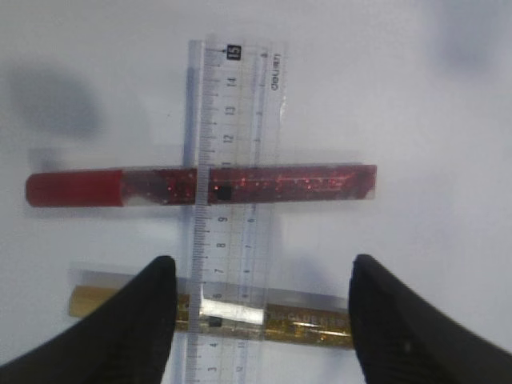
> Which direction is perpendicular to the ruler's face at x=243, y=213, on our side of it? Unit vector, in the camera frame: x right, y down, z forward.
x=0.17, y=0.21, z=-0.96
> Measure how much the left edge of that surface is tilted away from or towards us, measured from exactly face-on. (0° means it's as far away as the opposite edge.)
8 degrees towards
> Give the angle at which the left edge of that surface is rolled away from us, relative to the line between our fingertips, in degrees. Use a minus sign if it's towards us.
-10
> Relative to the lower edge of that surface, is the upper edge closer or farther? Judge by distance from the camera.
closer
